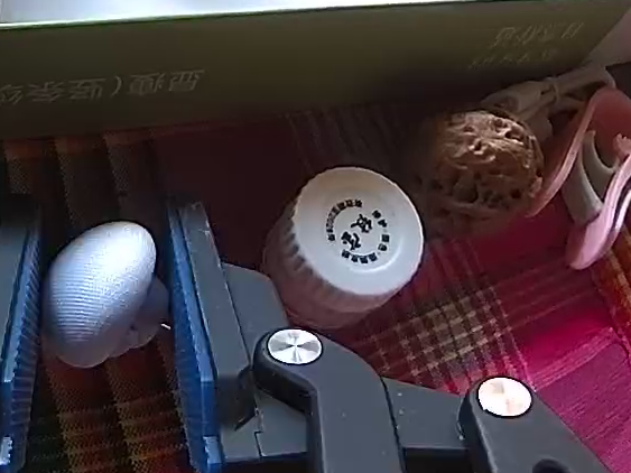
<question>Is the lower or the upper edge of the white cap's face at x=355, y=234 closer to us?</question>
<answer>the lower edge</answer>
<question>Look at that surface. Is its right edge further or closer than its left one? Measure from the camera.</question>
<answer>further</answer>
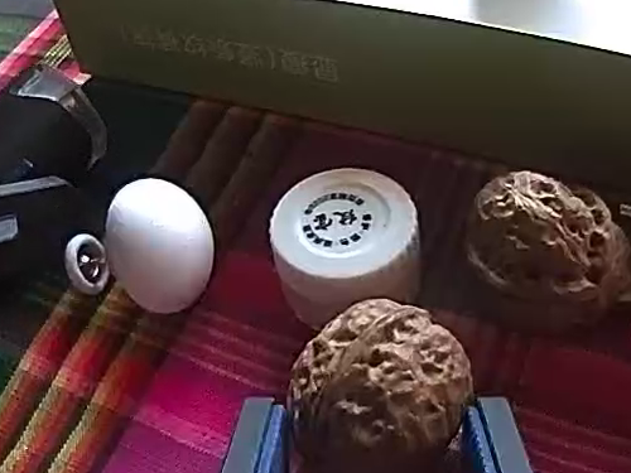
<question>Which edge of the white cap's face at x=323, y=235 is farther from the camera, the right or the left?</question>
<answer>the left edge</answer>
